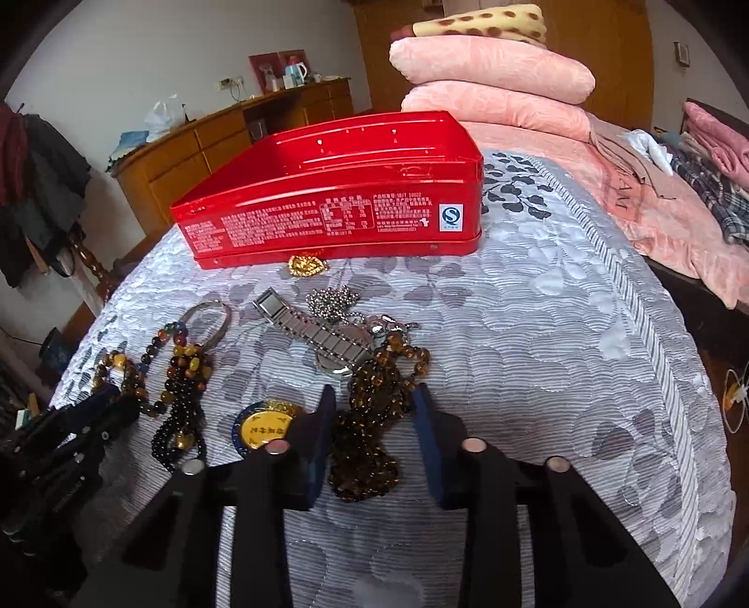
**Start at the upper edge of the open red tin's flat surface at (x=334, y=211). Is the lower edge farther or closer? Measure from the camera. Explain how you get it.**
Normal (right, down, forward): x=-0.13, y=0.71, z=-0.69
Result: farther

